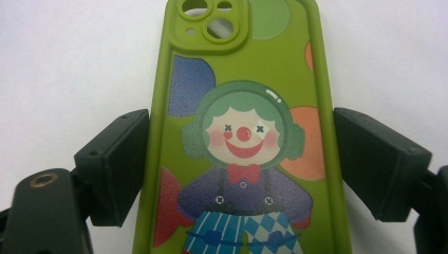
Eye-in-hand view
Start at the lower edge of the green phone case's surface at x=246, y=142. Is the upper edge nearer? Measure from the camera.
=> No
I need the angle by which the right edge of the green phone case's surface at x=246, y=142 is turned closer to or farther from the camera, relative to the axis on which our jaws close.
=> 2 degrees closer to the camera
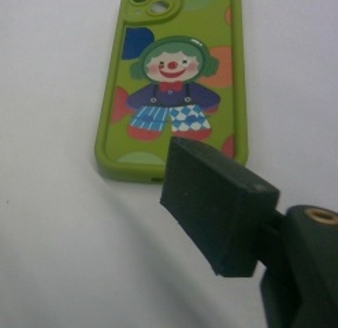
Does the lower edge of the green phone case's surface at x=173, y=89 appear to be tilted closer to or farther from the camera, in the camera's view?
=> Closer to the camera
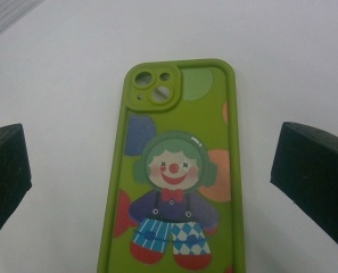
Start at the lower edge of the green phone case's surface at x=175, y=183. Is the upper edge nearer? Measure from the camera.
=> No
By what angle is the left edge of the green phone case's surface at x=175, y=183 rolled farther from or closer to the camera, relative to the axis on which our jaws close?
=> 13 degrees farther from the camera
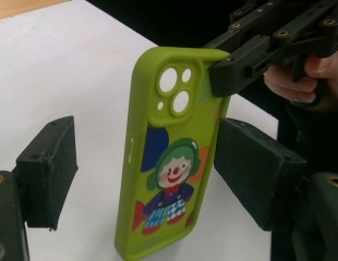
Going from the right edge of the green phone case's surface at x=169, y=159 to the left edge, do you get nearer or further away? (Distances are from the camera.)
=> Nearer
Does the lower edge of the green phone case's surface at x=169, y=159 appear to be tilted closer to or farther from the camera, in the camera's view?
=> Farther from the camera
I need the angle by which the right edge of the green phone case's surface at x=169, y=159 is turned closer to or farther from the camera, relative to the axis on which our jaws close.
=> 31 degrees farther from the camera
